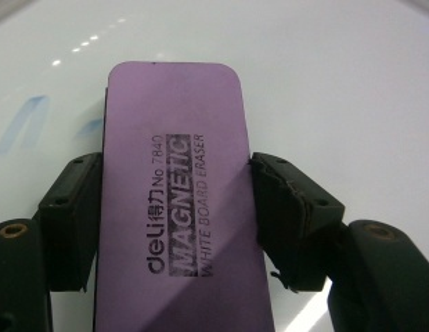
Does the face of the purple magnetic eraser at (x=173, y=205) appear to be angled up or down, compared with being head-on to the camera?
up
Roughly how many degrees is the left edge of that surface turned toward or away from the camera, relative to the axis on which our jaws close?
2 degrees toward the camera
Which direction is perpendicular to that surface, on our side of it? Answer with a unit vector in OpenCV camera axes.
x=0.22, y=-0.39, z=-0.89
